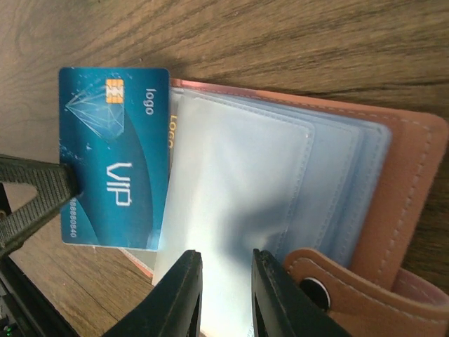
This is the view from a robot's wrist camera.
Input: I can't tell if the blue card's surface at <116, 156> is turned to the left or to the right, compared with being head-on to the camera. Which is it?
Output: left
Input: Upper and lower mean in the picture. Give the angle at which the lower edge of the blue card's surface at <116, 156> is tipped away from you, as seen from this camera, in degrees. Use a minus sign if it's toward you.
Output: 3
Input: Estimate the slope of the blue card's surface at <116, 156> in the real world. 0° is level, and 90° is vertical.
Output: 34 degrees
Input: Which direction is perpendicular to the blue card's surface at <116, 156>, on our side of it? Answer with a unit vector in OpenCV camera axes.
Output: [-0.12, 0.08, -0.99]
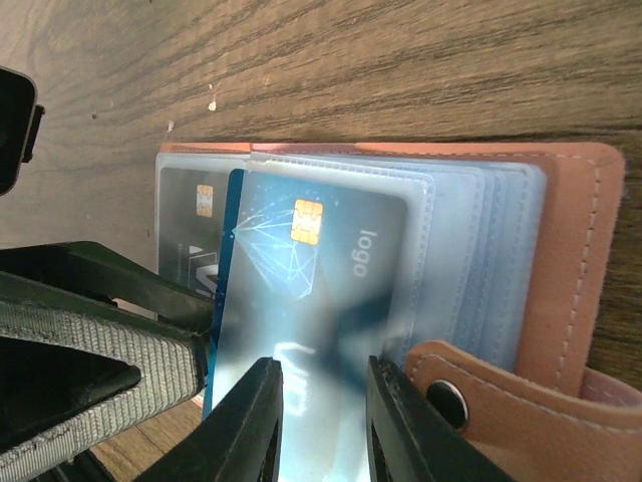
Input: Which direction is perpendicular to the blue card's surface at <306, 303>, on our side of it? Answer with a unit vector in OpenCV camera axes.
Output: [-0.53, 0.03, -0.85]
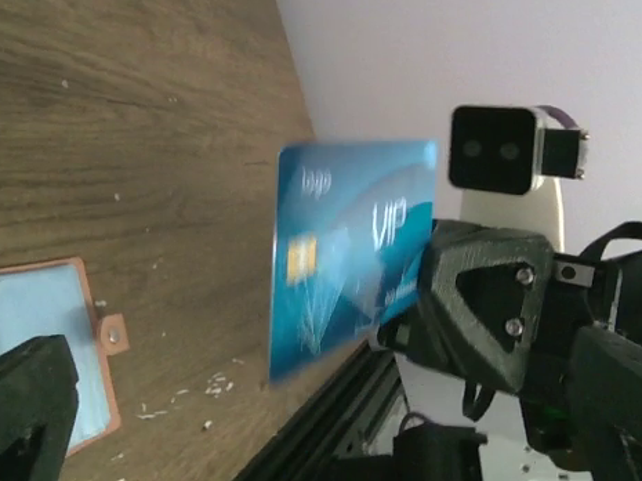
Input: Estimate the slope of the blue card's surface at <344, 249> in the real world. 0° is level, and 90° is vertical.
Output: 26 degrees
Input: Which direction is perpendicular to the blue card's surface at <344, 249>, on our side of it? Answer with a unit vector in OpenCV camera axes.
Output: [0.82, 0.17, -0.55]
